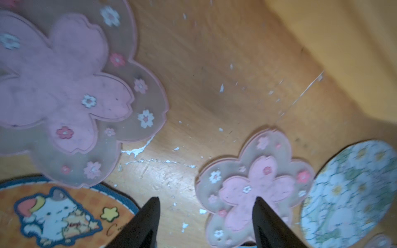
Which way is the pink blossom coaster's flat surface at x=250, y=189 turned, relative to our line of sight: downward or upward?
downward
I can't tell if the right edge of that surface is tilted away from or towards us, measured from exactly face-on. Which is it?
away from us
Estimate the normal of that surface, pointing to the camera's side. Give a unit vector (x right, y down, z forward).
x=0.19, y=0.24, z=-0.95
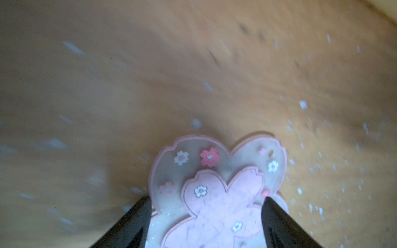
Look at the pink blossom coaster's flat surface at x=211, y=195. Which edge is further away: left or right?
the right edge
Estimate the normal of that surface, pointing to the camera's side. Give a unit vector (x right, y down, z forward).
x=0.32, y=0.22, z=-0.92
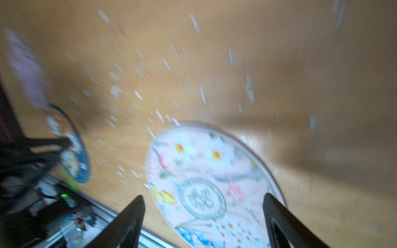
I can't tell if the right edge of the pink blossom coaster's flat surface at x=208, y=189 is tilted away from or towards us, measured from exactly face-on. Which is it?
towards us
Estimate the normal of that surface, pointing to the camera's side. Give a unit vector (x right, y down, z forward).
x=-0.45, y=0.30, z=-0.84
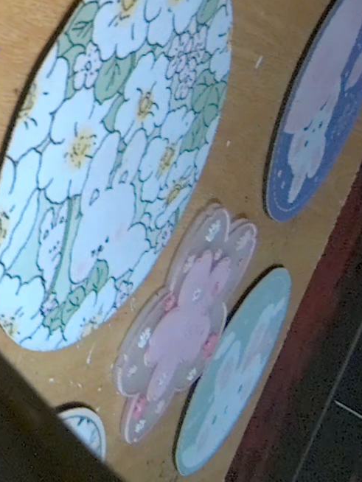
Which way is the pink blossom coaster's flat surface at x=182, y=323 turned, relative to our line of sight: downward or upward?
downward
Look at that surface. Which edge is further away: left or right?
the right edge
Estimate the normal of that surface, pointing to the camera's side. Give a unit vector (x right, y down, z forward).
x=0.88, y=0.41, z=-0.25
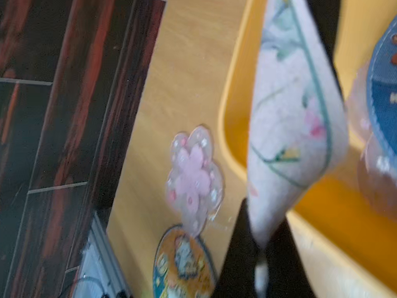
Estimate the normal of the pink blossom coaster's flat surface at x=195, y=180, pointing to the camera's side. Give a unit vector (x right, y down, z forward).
x=-0.80, y=0.04, z=-0.60
